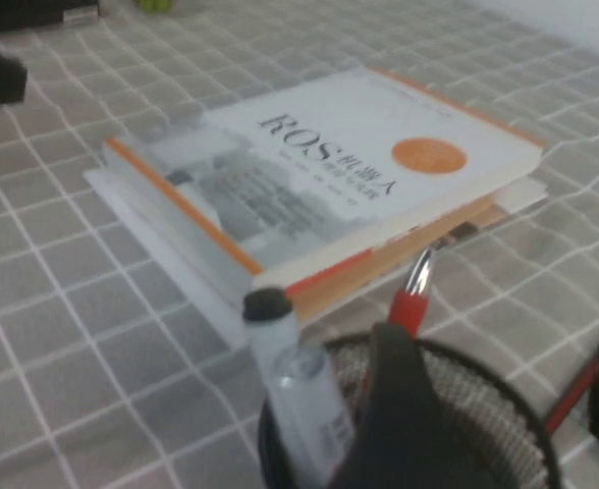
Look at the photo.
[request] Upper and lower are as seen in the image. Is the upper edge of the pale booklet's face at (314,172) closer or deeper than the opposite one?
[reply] deeper
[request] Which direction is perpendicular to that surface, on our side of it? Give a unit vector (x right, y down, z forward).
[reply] x=0.06, y=-0.79, z=-0.61
